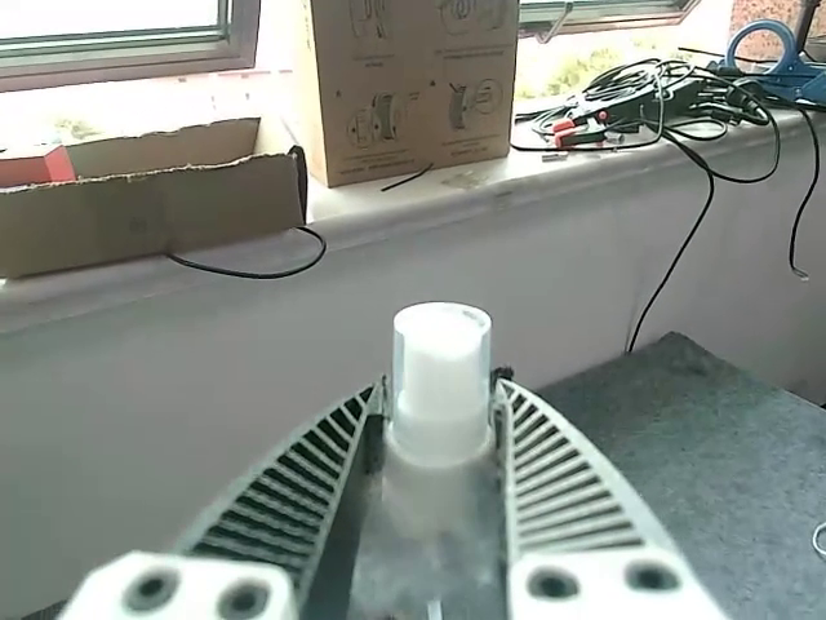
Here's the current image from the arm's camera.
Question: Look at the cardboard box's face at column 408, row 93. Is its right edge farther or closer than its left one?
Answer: farther

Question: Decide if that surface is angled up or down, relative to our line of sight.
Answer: down

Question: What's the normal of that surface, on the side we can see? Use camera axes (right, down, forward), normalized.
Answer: [0.46, 0.45, -0.77]

